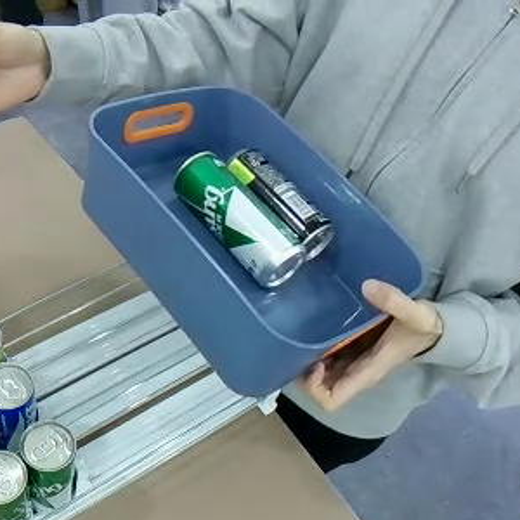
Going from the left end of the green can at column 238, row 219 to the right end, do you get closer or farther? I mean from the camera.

closer

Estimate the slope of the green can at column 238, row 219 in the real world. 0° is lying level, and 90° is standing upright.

3°

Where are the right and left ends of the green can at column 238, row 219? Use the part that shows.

column 292, row 275 and column 182, row 165

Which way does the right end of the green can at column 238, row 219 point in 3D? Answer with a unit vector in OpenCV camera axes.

(0.66, 0.69, -0.30)

